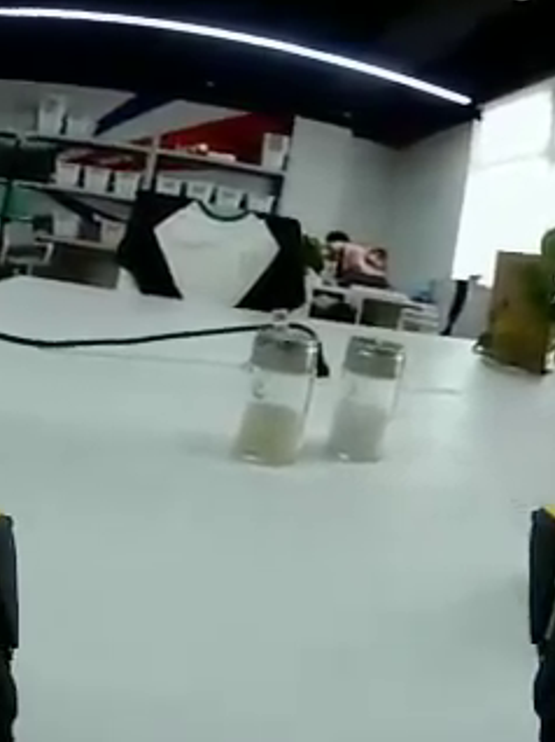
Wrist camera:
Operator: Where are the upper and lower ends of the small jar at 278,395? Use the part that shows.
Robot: 289,326 and 267,465
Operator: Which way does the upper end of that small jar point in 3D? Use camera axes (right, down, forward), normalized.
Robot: x=0.15, y=-0.97, z=-0.19
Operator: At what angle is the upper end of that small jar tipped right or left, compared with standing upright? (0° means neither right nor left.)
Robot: 1 deg left
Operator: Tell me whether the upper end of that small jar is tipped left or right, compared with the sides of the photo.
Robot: right
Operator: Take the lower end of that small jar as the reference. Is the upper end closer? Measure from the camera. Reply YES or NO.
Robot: YES
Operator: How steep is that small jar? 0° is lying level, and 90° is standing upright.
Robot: 87 deg
